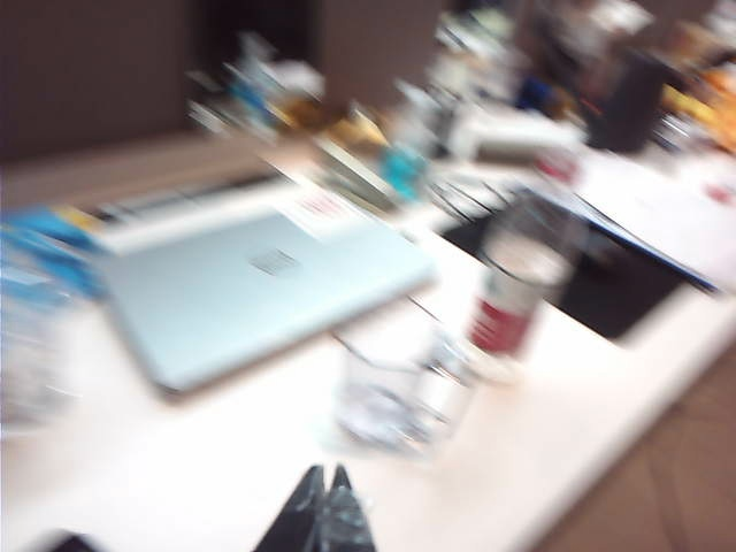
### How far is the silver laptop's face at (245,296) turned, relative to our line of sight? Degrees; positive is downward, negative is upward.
-52

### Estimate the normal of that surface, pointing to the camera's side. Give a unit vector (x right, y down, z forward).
[0.08, -0.81, -0.58]

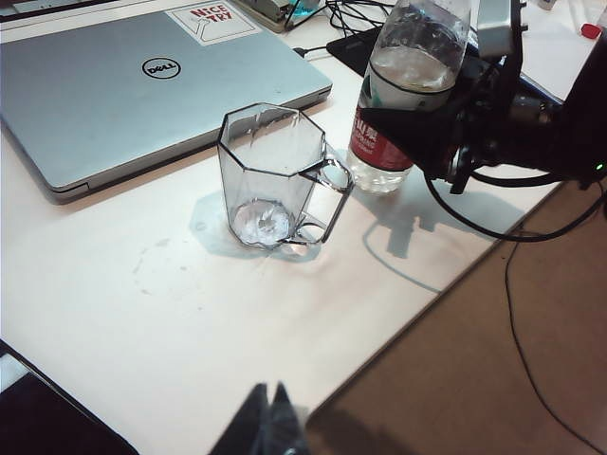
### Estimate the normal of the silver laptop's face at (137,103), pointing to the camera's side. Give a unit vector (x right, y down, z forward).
[0.16, -0.61, -0.77]

